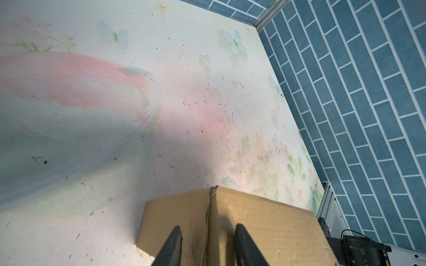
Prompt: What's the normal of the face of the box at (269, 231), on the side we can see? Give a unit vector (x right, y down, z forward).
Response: x=0.66, y=-0.46, z=-0.59

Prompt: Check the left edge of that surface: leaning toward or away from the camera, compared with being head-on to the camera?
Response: Toward.

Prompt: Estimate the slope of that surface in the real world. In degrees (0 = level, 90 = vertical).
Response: 11 deg.

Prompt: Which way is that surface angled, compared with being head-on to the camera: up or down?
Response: Up.

